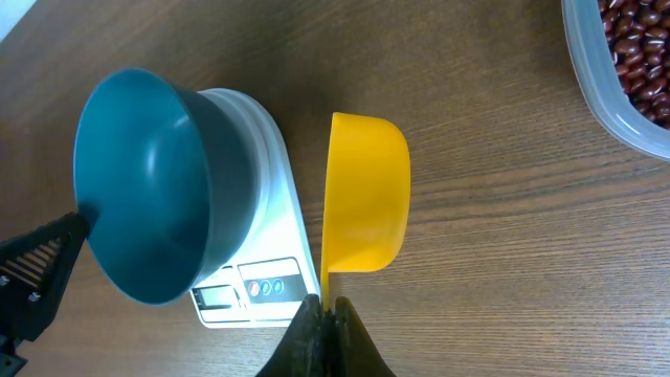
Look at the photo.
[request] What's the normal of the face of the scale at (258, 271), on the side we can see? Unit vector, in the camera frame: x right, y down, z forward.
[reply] [-0.45, 0.17, -0.87]
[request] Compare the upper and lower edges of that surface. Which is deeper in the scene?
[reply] Lower.
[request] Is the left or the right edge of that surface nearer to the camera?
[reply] Right.
